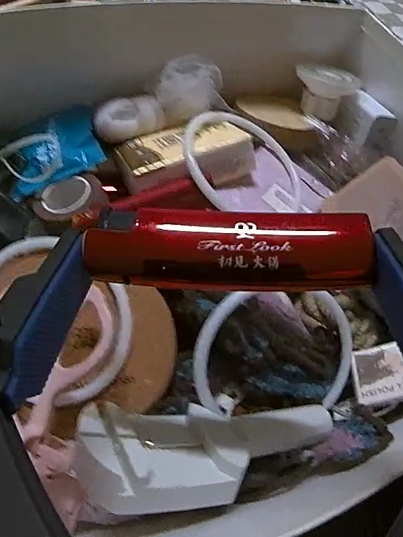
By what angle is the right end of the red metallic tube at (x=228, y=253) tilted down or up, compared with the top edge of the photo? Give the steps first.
Ends: right (x=374, y=250); left (x=82, y=244)
Result: down by 1°
